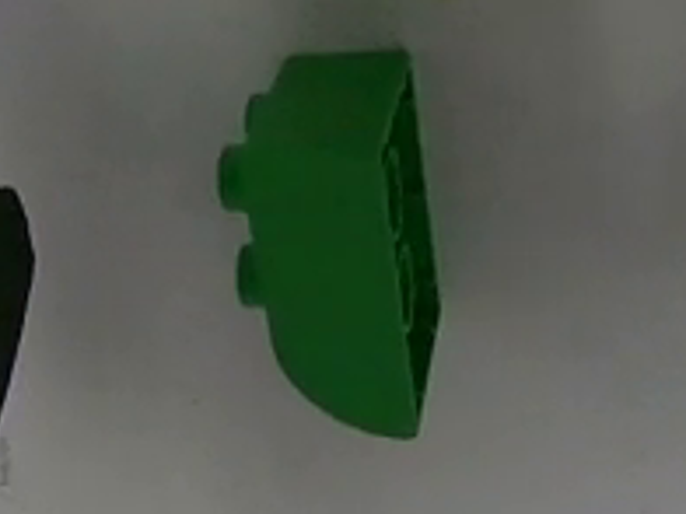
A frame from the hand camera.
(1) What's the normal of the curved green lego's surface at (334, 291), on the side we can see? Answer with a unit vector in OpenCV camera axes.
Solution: (-0.13, 0.52, -0.85)
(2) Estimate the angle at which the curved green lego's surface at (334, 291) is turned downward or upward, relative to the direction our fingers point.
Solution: up by 27 deg
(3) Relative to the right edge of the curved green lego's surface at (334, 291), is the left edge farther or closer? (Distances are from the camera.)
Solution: farther
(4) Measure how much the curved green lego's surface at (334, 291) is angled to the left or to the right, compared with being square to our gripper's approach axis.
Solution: left by 4 deg
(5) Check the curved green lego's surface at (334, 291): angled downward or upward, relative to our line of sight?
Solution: down
